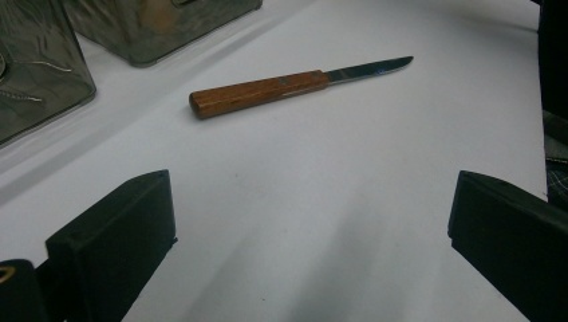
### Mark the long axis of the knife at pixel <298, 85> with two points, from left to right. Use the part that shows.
<191, 108> and <413, 61>

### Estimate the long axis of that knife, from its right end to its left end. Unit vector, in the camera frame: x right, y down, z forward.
[-0.84, 0.29, -0.45]

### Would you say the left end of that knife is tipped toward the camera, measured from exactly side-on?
yes

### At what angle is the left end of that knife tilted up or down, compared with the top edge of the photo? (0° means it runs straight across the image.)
down by 12 degrees

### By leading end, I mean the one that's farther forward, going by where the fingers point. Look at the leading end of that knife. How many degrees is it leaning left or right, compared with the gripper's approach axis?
right by 58 degrees

